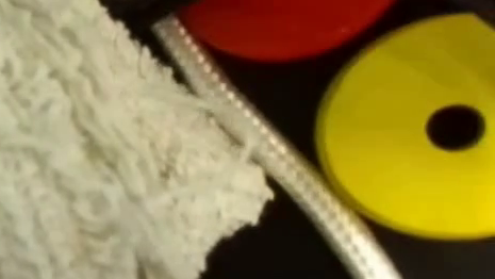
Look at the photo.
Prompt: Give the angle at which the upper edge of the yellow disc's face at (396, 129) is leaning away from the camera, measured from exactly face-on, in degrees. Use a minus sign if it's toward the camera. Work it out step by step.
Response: Normal (right, down, forward): (-0.13, 0.02, -0.99)
Result: -1

